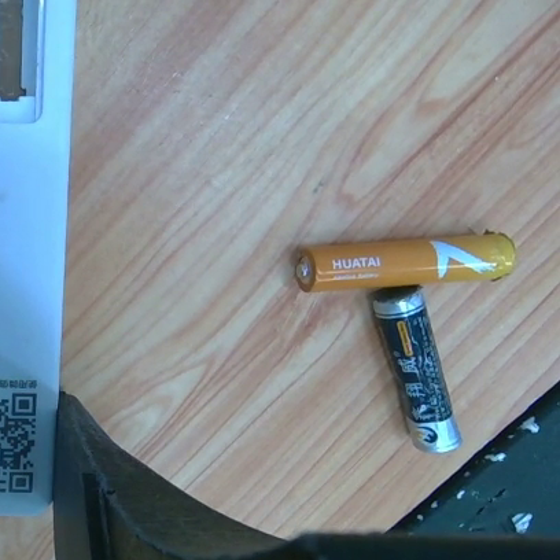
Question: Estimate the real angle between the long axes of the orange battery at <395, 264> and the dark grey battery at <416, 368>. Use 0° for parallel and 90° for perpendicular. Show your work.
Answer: Ends: left <295, 271>; right <515, 254>
Axis, right to left (right, down, forward): [-0.92, 0.06, -0.38]
Other ends: upper <394, 287>; lower <439, 452>
Other axis, lower to upper: [-0.28, -0.90, -0.32]
Result: 71°

